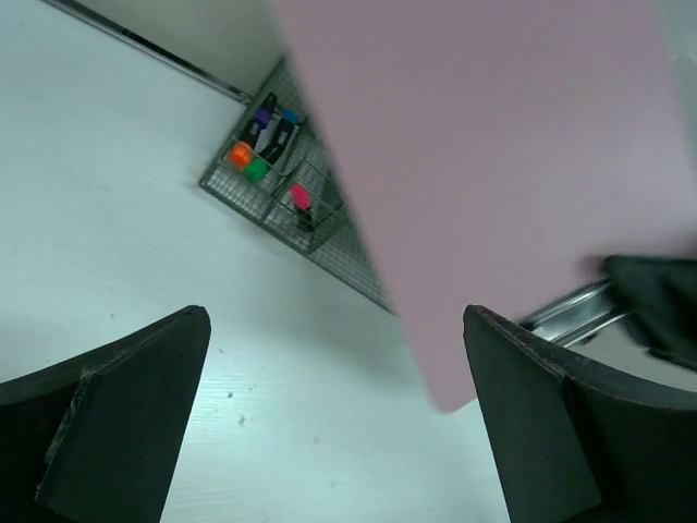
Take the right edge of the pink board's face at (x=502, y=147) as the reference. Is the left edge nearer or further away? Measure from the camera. Nearer
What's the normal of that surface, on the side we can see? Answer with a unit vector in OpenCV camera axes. x=0.18, y=0.03, z=-0.98
